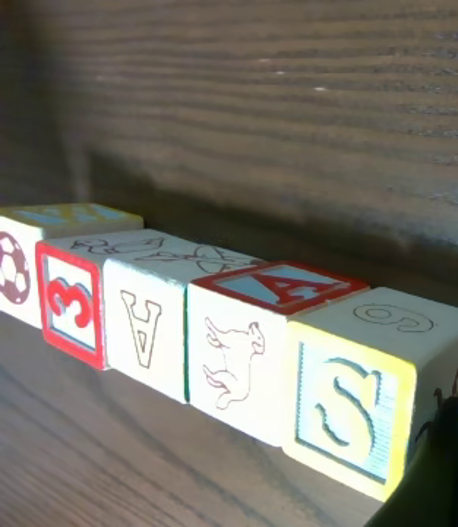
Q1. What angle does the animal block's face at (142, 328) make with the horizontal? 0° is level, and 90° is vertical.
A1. 2 degrees

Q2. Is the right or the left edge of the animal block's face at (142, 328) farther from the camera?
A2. Left

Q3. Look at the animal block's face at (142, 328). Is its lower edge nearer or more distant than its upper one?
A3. More distant

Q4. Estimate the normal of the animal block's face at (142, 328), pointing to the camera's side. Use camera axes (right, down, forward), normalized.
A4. x=-0.78, y=0.14, z=-0.61

